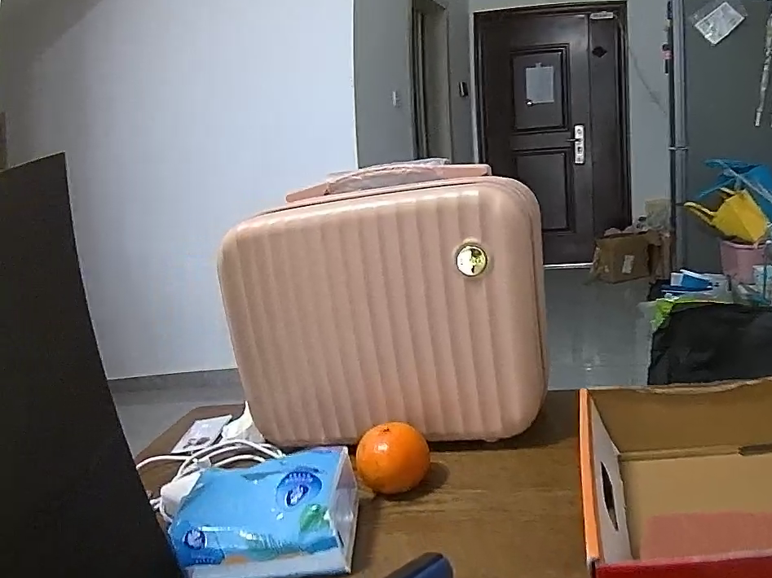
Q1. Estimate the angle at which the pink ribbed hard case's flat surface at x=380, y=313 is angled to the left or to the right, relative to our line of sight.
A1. to the left by 19°

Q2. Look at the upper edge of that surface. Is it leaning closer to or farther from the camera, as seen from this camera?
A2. closer to the camera

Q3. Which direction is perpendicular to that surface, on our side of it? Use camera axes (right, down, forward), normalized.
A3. (-0.31, 0.23, -0.92)

